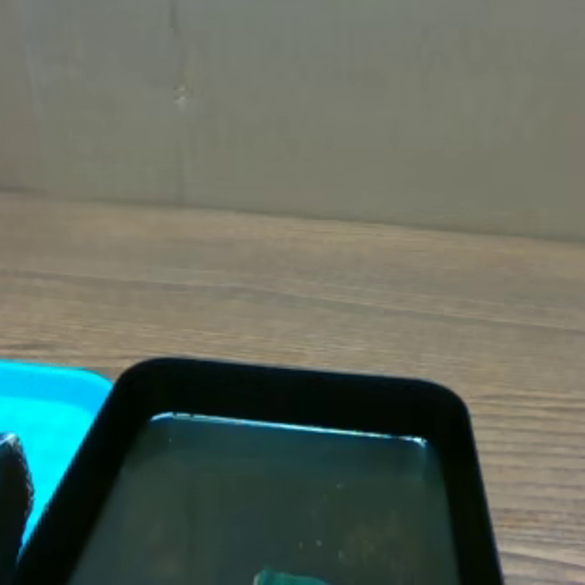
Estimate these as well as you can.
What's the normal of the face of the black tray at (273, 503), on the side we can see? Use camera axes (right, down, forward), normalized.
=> (0.04, -0.85, -0.53)
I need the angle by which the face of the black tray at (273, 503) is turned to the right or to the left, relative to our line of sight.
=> to the right by 1 deg
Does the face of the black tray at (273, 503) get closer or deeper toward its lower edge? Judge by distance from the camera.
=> closer
